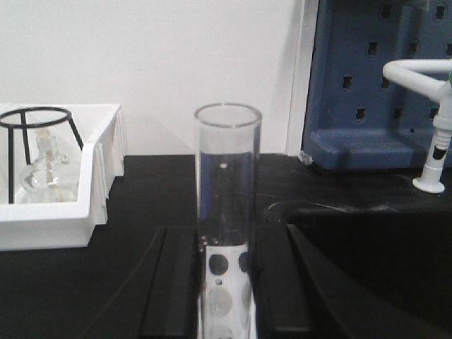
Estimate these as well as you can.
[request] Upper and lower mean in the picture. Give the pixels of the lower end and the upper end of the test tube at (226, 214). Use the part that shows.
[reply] (224, 338) and (227, 103)
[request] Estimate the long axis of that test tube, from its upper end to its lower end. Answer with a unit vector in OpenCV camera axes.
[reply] (-0.01, 0.96, 0.26)
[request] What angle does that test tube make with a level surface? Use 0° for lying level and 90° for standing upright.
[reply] 80°
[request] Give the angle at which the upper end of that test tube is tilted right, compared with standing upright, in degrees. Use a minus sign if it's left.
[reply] -1
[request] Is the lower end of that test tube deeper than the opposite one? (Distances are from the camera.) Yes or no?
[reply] Yes
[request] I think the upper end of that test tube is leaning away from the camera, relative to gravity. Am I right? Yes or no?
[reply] Yes
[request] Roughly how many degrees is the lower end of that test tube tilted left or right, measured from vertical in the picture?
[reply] 1° left
